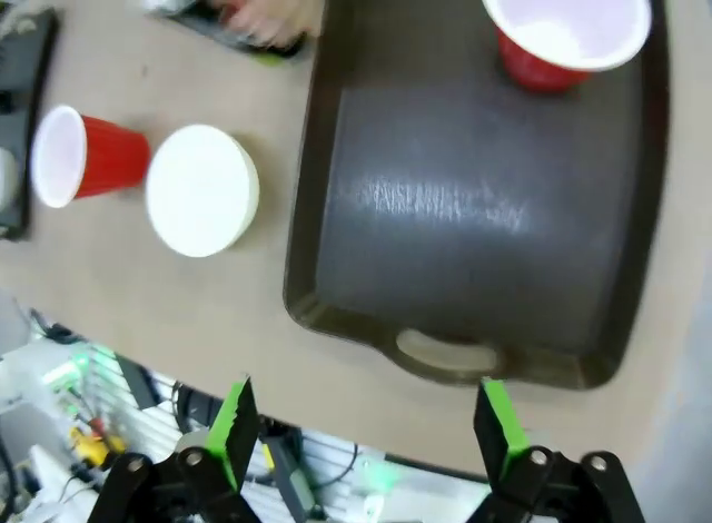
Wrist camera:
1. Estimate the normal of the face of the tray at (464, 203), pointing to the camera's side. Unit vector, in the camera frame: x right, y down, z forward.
(-0.30, 0.15, -0.94)
